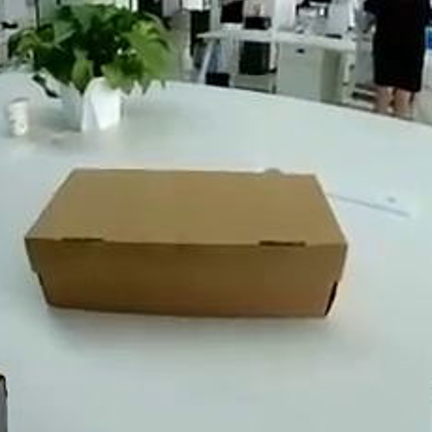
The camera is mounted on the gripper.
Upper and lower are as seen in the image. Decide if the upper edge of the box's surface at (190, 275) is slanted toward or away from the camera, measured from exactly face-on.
toward

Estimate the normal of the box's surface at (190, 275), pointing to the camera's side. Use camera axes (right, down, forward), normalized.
[-0.01, 0.53, -0.85]

